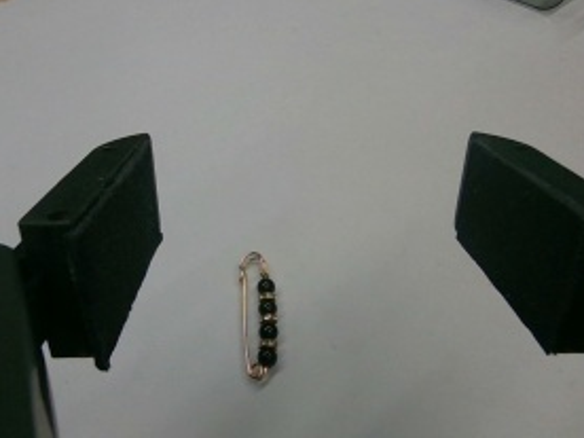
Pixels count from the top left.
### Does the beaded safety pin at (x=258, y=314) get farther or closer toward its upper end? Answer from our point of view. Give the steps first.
Ends: upper (x=253, y=252); lower (x=263, y=379)
Axis, lower to upper (right, down, forward): x=-0.12, y=-0.76, z=0.64
Result: farther

